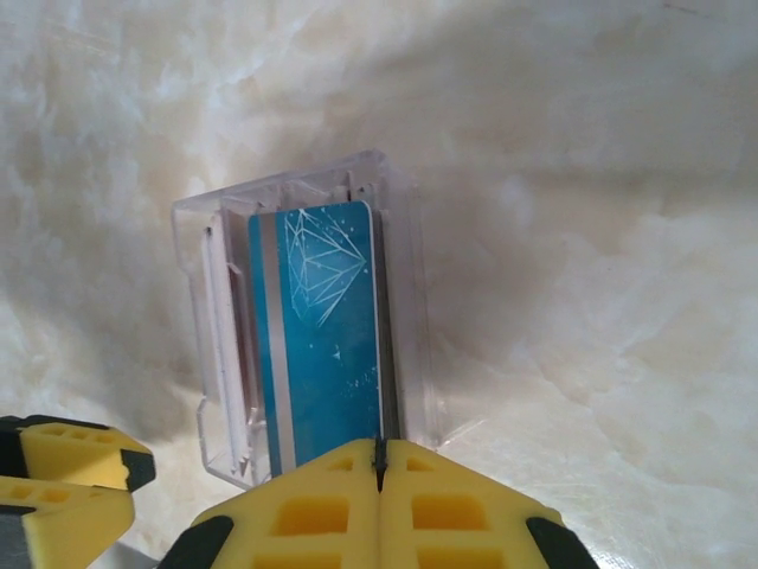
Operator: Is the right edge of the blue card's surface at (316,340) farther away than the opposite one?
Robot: Nope.
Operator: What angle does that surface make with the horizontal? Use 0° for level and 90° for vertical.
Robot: 7 degrees.
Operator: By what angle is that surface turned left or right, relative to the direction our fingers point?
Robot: 32 degrees left.
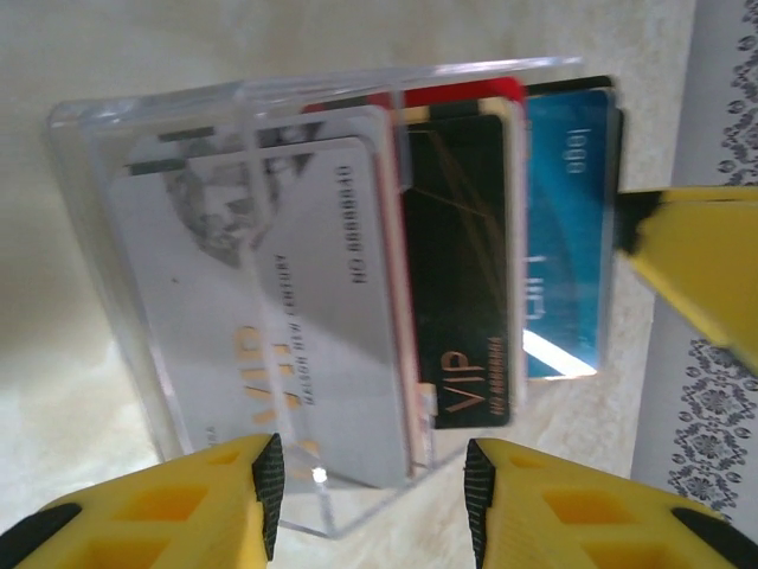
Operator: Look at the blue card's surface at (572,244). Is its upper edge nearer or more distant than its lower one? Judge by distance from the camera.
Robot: Nearer.
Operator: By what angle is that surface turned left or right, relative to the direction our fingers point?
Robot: 2 degrees right.
